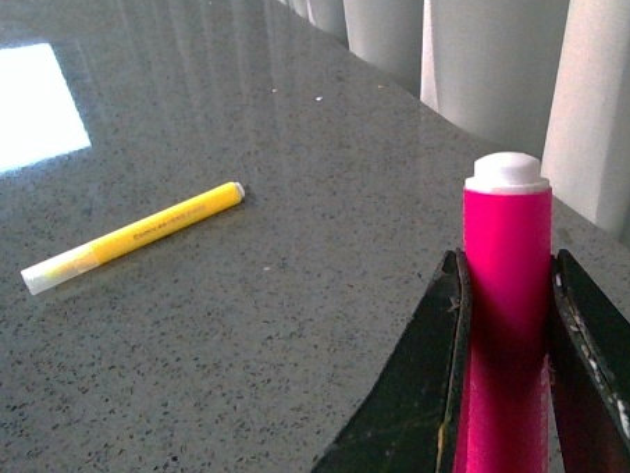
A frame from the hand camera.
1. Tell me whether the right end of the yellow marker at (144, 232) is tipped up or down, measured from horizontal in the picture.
Up
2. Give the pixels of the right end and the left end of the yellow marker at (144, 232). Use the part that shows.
(242, 188) and (26, 284)
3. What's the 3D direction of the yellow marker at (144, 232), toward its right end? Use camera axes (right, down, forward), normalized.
[0.84, -0.44, 0.31]
